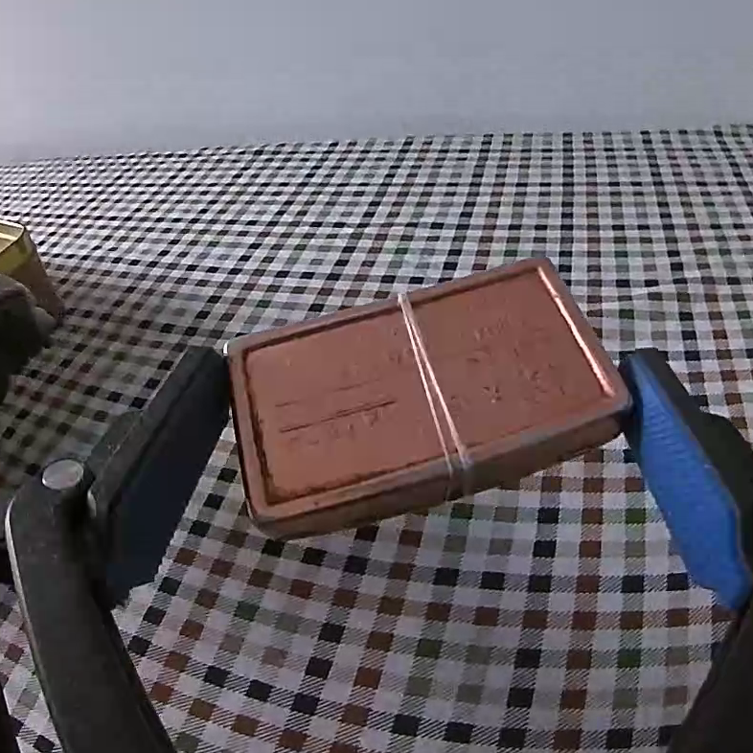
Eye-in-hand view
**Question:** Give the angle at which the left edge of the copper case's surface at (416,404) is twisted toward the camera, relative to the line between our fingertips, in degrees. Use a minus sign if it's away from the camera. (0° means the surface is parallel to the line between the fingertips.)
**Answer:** -4

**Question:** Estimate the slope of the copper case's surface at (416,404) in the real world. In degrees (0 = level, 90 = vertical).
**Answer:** 13°

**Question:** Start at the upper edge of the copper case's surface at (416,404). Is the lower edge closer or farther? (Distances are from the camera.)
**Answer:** closer

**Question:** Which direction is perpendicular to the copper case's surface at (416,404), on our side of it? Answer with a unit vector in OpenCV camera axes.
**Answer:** (-0.12, -0.50, -0.85)

